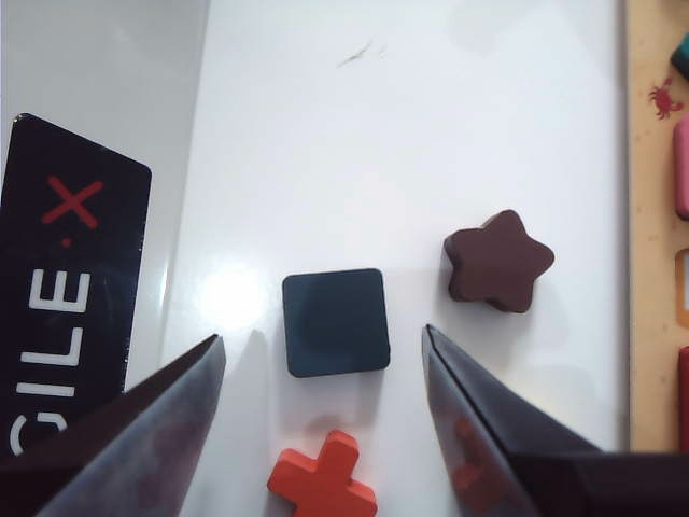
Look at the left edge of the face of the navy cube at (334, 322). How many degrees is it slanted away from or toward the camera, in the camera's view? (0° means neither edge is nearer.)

Away by 2 degrees.

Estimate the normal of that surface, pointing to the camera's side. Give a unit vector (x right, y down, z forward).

(-0.01, -0.09, -1.00)

